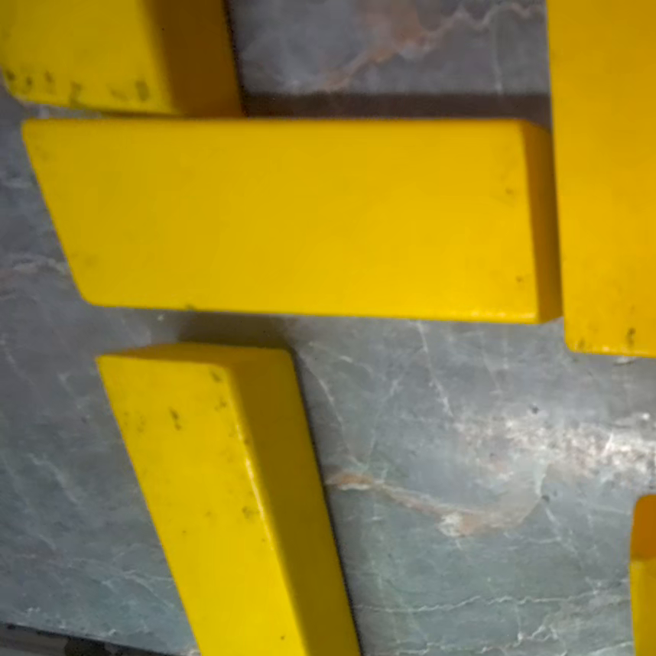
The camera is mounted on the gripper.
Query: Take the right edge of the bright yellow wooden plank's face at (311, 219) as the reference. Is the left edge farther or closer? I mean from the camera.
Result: farther
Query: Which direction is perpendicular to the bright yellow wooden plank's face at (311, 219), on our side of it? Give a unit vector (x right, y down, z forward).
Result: [-0.65, 0.15, -0.75]
